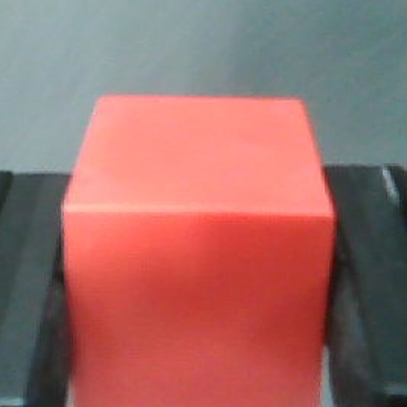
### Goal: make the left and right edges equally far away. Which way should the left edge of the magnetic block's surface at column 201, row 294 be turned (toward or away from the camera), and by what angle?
0 deg

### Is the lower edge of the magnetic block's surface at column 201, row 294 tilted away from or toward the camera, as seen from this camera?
Away

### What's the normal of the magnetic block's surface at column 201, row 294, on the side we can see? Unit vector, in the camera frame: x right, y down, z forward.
x=0.00, y=0.57, z=-0.82

